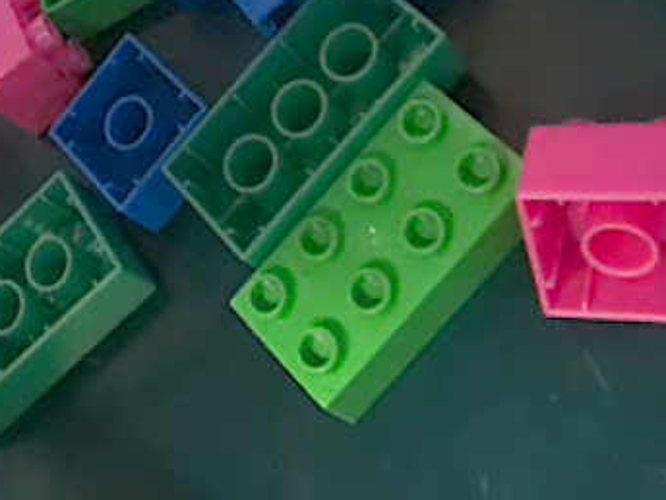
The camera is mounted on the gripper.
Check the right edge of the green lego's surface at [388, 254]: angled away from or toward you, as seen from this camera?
toward
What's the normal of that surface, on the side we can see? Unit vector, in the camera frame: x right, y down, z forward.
[-0.32, -0.24, -0.92]
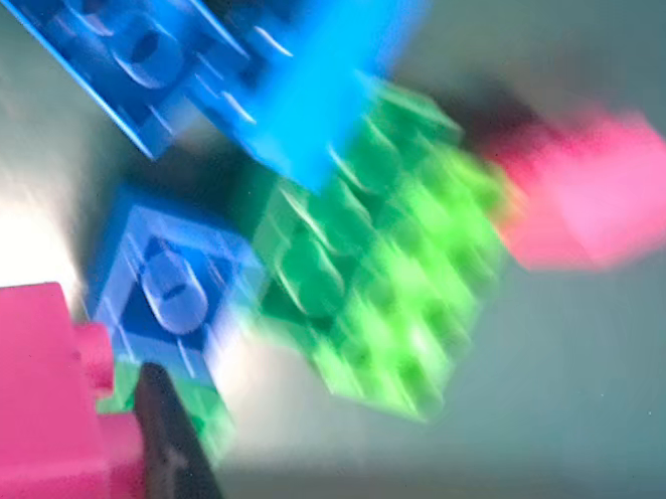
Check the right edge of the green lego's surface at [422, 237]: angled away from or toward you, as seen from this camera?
away
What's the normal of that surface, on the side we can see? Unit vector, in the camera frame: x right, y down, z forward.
[0.49, 0.44, -0.75]
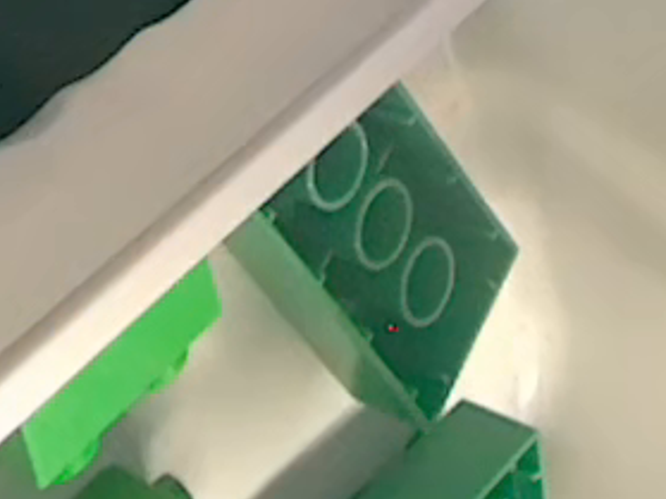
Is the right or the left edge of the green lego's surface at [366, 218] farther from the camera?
right
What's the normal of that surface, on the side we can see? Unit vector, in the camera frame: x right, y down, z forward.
[0.66, 0.34, -0.67]
